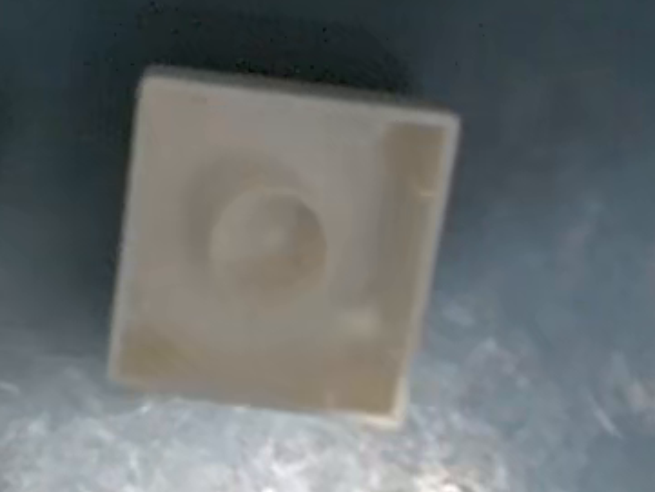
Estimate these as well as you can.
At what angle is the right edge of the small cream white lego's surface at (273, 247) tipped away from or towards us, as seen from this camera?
away by 7°
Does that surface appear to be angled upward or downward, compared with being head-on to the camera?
down
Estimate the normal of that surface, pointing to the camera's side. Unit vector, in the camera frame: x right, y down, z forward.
x=0.16, y=0.20, z=-0.97
